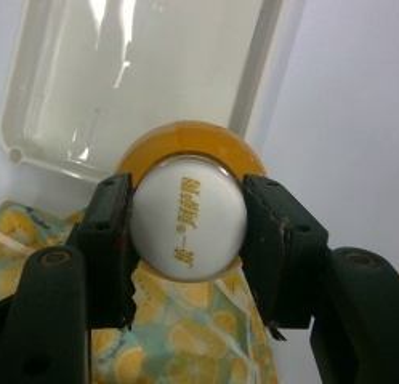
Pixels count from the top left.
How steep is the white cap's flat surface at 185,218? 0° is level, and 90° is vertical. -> 6 deg
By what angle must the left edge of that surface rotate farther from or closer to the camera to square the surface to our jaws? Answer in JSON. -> {"turn": "closer", "degrees": 7}
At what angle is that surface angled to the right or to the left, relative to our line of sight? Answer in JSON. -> {"direction": "left", "degrees": 2}
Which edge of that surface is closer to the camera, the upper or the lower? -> The upper edge
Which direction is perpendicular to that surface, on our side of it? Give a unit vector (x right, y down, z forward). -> (0.01, 0.18, -0.98)
